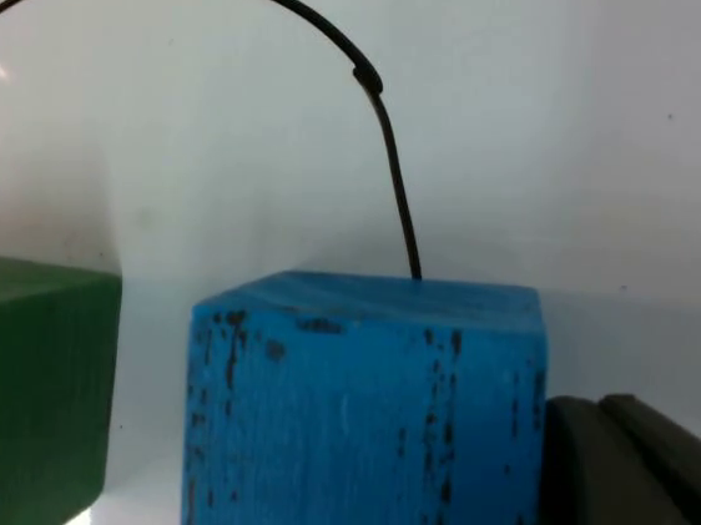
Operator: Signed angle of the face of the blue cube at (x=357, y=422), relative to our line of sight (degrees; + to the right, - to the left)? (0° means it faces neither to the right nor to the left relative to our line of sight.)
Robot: -10
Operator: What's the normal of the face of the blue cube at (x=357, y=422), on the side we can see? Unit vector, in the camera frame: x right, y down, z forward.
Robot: x=-0.18, y=0.03, z=-0.98
